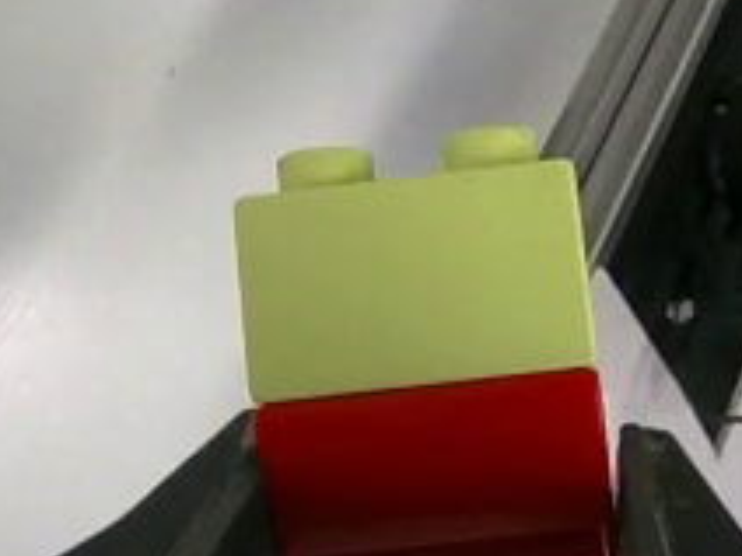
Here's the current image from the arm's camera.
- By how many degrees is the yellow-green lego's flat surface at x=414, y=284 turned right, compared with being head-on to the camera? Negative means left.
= -7
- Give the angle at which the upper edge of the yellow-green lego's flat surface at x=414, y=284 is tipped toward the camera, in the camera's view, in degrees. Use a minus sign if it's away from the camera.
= -4
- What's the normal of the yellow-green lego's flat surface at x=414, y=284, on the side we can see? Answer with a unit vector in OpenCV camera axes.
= x=-0.15, y=-0.08, z=-0.99
